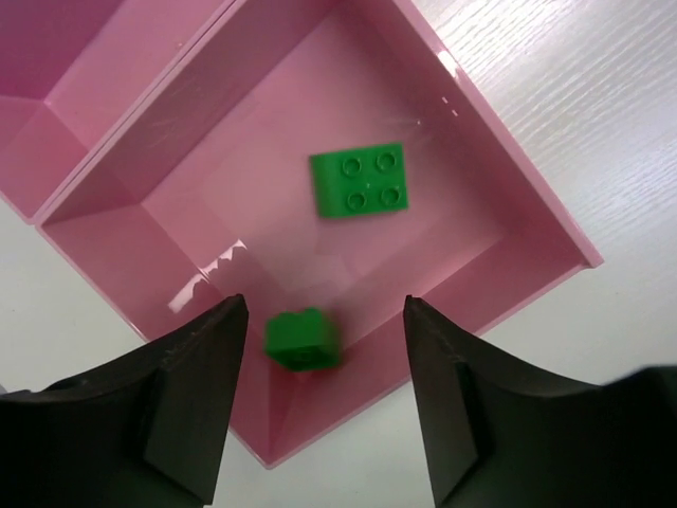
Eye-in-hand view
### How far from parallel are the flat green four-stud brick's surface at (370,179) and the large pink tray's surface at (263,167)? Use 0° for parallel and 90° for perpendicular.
5 degrees

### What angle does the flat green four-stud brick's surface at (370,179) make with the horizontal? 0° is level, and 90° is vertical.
5 degrees

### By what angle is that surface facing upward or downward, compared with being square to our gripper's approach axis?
28 degrees up

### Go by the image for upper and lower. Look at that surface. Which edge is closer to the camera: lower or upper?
upper

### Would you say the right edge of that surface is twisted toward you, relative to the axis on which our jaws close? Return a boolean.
true

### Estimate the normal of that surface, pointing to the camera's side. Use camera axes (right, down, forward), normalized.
[-0.15, 0.36, -0.92]

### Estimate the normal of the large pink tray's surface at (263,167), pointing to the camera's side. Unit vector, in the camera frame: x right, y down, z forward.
[-0.15, 0.27, -0.95]

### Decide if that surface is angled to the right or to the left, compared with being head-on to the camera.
left

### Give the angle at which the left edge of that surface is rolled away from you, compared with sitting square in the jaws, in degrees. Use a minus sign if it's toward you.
8

